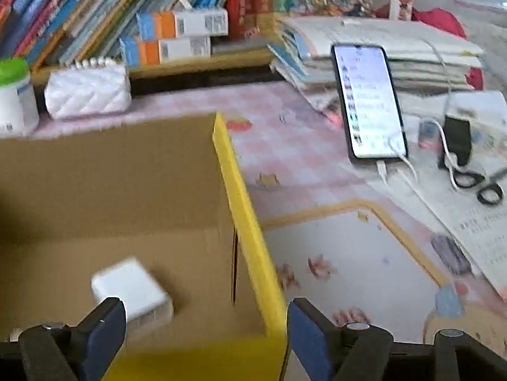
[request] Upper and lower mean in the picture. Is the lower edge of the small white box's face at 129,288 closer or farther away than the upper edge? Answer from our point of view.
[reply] Closer
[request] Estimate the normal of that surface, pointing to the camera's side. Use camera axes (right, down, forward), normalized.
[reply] [0.06, -0.80, -0.60]
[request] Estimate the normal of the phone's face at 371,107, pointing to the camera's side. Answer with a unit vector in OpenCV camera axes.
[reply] [0.08, -0.27, -0.96]
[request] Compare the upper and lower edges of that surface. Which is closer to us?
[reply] Lower
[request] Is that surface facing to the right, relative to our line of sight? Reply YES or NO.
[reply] YES
